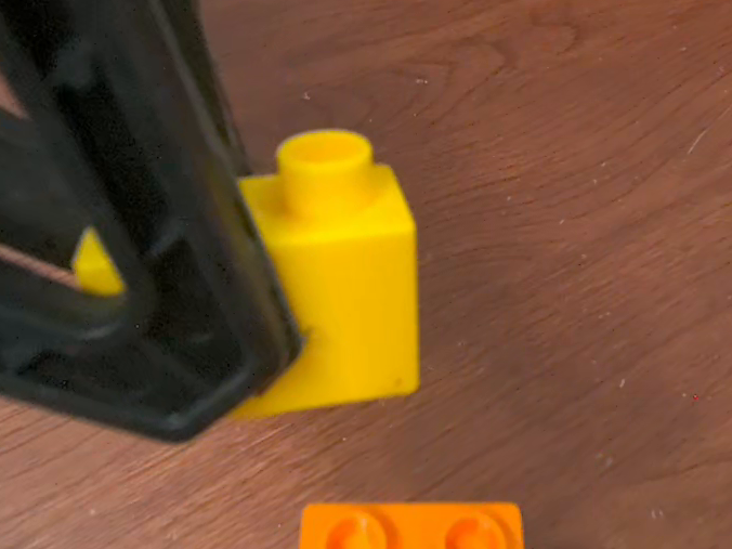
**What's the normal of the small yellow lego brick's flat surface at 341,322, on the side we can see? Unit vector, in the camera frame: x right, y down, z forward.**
[0.18, 0.44, -0.88]

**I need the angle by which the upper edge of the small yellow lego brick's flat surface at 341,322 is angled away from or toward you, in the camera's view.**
30 deg toward

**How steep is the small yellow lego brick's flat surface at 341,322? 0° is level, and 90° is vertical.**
68 deg

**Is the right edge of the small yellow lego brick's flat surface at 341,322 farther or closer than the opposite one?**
Farther

